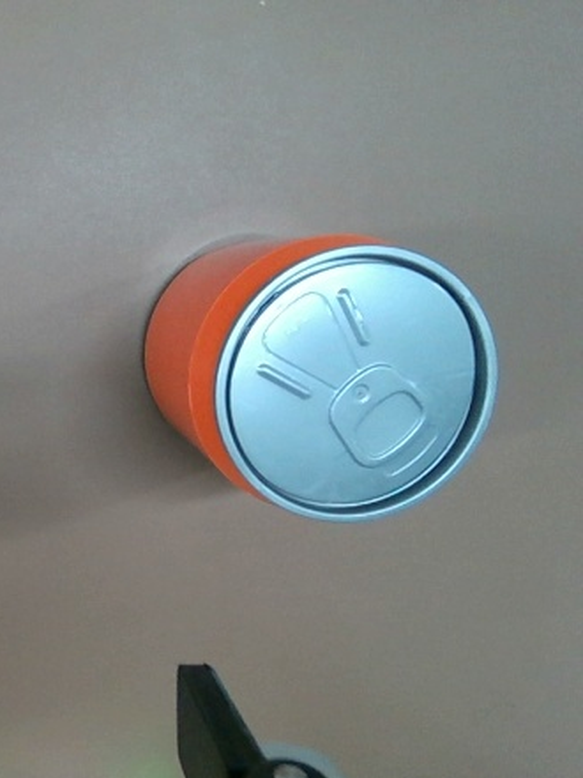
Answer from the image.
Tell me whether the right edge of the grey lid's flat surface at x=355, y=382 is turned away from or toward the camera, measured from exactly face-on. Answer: Away from the camera.
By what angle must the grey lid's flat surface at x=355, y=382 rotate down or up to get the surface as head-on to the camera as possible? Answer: Turn it 11° up.
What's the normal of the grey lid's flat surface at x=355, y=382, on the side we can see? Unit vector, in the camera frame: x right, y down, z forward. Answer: (0.35, 0.18, -0.92)
